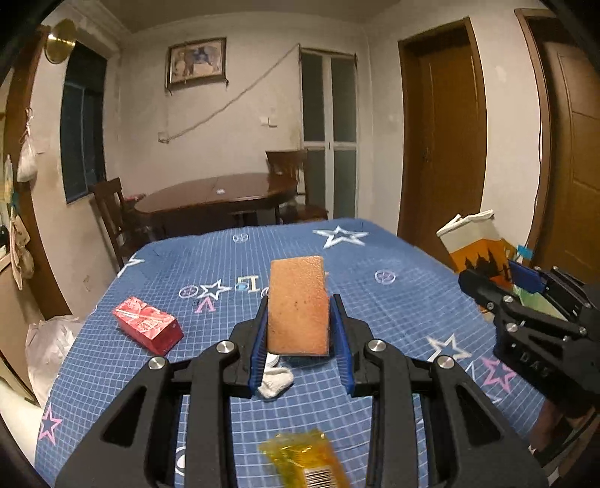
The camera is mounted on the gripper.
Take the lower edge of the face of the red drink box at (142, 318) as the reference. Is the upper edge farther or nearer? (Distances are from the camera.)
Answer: Farther
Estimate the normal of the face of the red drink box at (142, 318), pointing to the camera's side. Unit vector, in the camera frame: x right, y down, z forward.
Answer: x=-0.04, y=-0.90, z=-0.42
